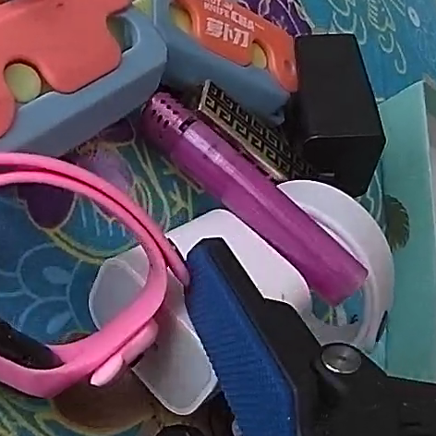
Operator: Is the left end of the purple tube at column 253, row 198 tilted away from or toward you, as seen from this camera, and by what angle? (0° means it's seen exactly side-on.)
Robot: 7 deg away
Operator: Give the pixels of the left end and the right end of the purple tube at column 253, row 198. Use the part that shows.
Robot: column 146, row 104 and column 356, row 293
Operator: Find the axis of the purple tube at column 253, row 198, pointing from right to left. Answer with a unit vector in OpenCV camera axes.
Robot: (-0.73, -0.67, 0.14)
